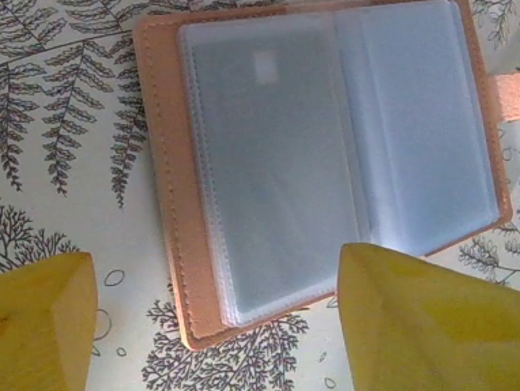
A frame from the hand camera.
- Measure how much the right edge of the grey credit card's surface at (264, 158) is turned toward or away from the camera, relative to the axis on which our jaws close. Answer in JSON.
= {"direction": "away", "degrees": 23}
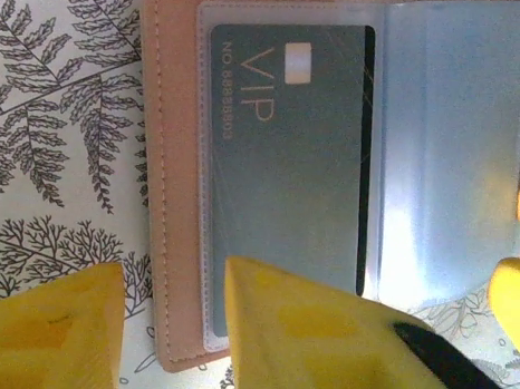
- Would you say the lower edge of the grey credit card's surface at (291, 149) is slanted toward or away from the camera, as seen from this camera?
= Away.
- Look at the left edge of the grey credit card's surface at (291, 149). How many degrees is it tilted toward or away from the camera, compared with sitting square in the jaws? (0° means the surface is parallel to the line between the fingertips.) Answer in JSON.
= {"direction": "toward", "degrees": 20}
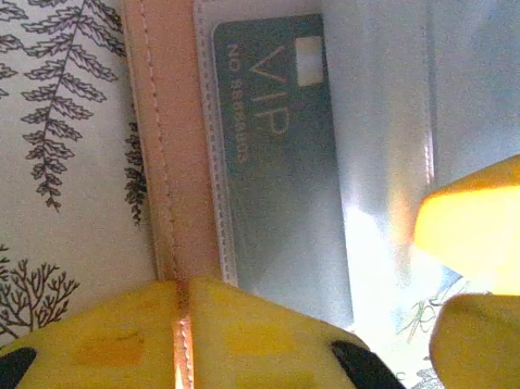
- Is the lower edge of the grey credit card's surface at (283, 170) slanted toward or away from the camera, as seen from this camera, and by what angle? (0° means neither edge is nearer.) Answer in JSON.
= {"direction": "away", "degrees": 13}
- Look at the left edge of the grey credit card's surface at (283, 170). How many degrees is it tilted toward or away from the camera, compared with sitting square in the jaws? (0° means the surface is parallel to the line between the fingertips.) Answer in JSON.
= {"direction": "toward", "degrees": 27}
